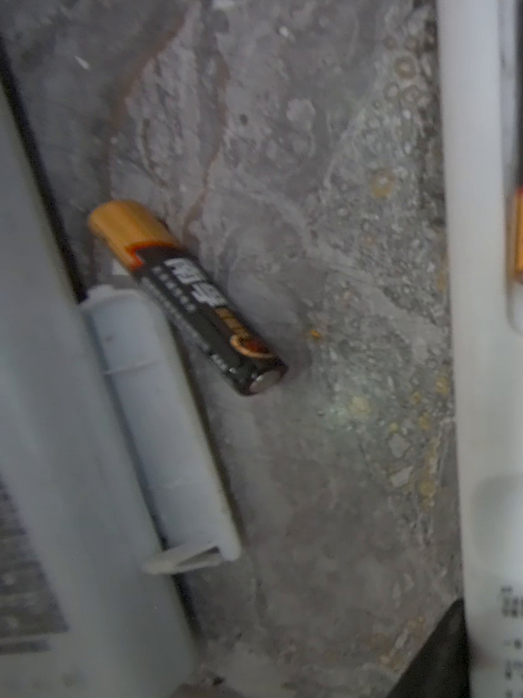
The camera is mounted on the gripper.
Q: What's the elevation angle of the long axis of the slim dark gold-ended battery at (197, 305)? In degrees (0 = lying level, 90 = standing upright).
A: 1 deg
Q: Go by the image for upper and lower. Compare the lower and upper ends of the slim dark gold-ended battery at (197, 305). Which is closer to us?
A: Lower
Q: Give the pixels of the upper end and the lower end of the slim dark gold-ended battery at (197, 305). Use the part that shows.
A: (109, 202) and (266, 388)
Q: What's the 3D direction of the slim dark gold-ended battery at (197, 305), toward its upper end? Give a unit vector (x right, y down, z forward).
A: x=-0.53, y=-0.75, z=0.39
